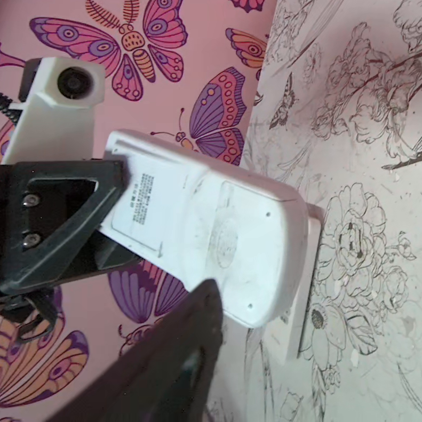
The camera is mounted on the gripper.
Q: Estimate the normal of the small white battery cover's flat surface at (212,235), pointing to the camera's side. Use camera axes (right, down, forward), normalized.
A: x=-0.78, y=0.09, z=-0.62
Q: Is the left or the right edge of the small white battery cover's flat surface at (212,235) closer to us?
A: right
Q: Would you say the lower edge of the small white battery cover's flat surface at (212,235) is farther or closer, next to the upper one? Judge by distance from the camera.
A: farther
